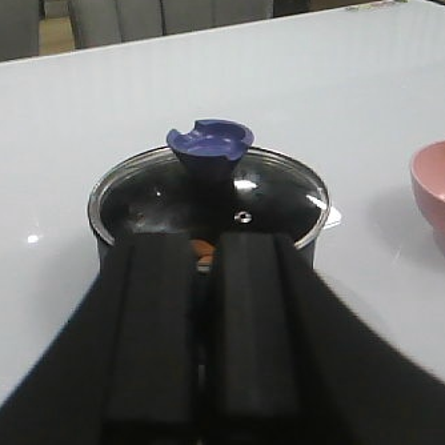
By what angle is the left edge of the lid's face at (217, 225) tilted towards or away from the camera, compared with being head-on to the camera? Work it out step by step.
Normal (right, down, forward): (-0.02, -0.83, -0.56)
Result: 2 deg away.

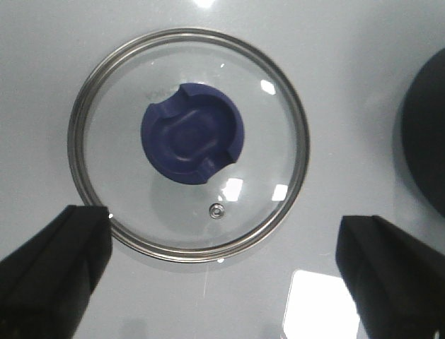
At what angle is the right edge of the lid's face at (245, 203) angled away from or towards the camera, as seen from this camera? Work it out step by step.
Normal (right, down, forward): (0.07, -0.05, -1.00)
Result: 8 deg away.

